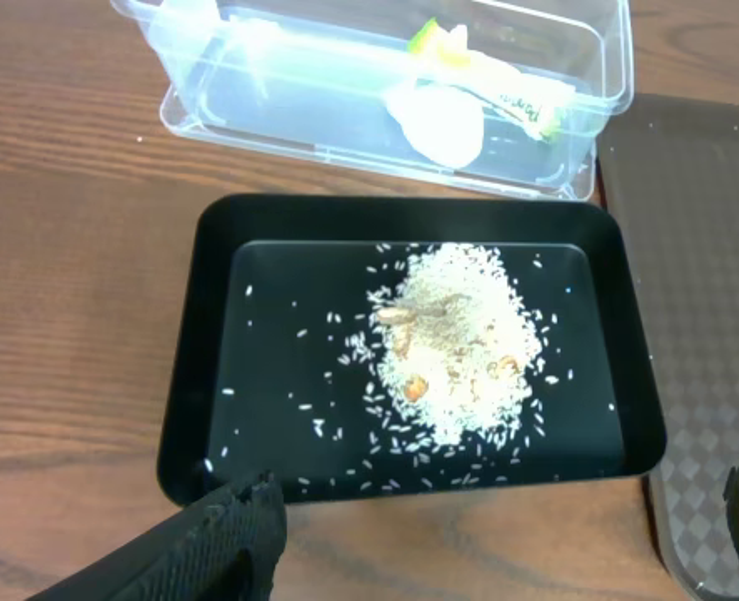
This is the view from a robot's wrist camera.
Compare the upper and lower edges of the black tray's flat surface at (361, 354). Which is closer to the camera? Lower
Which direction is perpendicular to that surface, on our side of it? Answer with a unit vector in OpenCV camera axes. x=-0.03, y=-0.44, z=-0.90
